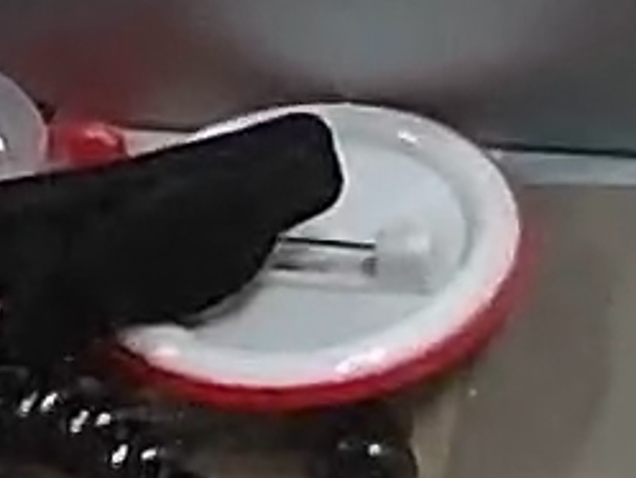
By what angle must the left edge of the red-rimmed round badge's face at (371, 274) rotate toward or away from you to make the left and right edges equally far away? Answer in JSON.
{"turn": "toward", "degrees": 8}
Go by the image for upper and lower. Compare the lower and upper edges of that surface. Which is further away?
upper
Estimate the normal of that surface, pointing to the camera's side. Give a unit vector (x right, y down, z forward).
(-0.12, -0.72, -0.68)
